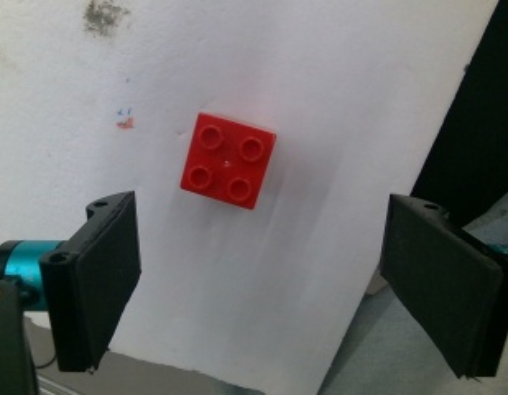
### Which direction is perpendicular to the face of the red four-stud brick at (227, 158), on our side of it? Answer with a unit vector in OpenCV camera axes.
x=-0.07, y=0.18, z=-0.98

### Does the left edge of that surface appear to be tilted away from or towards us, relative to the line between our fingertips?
Away

